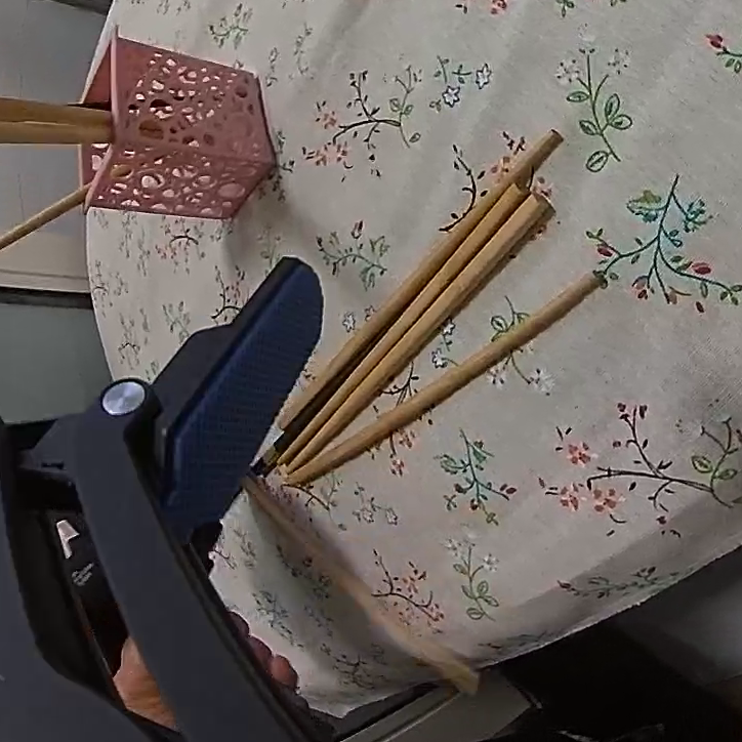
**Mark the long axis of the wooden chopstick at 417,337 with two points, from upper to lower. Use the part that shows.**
543,199 and 290,471

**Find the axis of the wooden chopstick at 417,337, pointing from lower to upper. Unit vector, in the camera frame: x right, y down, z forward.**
(0.50, -0.56, -0.66)

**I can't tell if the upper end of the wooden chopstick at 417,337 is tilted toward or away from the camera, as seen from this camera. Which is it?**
Toward

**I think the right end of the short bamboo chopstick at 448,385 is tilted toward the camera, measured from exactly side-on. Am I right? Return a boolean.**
True

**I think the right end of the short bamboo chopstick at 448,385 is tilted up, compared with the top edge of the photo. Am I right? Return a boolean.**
True

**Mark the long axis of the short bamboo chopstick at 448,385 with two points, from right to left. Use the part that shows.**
599,276 and 294,482

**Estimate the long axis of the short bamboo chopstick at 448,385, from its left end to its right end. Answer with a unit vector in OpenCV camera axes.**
(0.54, -0.43, -0.73)

